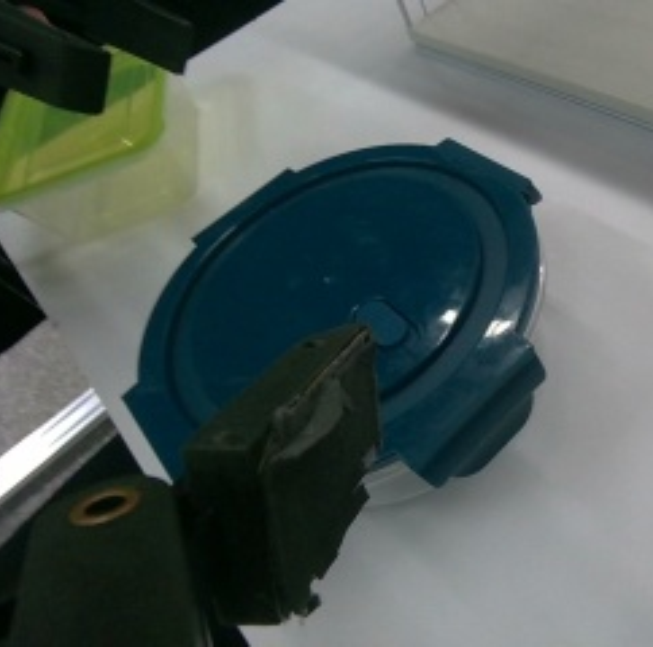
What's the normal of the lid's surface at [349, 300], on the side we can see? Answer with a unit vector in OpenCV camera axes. x=-0.49, y=-0.54, z=-0.69
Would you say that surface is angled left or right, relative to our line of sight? Left
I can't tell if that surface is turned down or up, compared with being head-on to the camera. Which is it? Up
